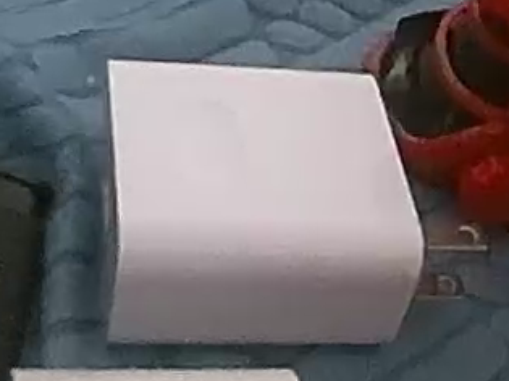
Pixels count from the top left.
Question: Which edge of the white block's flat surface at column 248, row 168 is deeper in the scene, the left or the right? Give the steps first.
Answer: Normal (right, down, forward): x=0.16, y=-0.71, z=-0.69
Result: Right.

